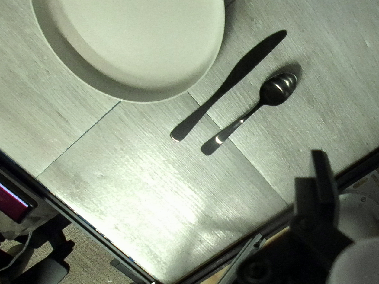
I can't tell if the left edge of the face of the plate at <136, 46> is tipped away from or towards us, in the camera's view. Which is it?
Away from us.
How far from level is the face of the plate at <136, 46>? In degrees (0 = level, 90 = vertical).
1 deg.
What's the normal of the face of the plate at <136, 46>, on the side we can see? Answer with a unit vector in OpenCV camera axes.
(-0.25, 0.33, -0.91)
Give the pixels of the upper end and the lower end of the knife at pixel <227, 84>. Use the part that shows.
<283, 28> and <173, 139>
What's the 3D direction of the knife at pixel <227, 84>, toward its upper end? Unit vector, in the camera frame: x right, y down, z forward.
(0.63, -0.65, -0.43)
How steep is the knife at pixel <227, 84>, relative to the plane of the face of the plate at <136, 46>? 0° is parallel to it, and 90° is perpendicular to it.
1 deg.
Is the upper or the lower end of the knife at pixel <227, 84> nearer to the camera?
The upper end.
